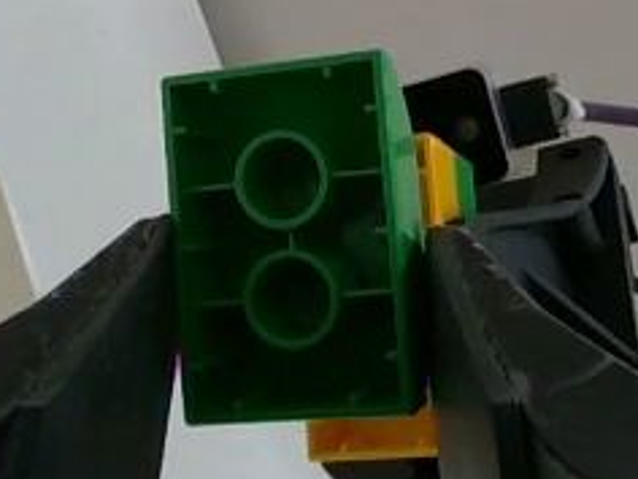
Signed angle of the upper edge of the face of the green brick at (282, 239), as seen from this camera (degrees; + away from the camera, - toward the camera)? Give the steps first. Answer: Normal (right, down, forward): [-0.15, -0.03, -0.99]
Result: 2
